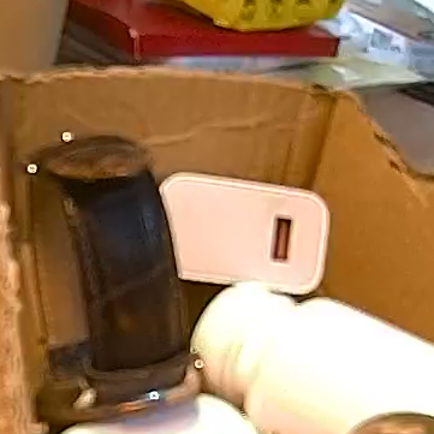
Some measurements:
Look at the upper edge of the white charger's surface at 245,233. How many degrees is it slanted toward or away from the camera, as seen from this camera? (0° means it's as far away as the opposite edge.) Away from the camera by 2°
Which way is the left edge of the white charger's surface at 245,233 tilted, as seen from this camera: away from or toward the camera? Toward the camera
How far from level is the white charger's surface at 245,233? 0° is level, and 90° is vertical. 59°
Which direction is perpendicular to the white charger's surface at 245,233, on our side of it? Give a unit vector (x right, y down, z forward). (0.10, -0.06, -0.99)
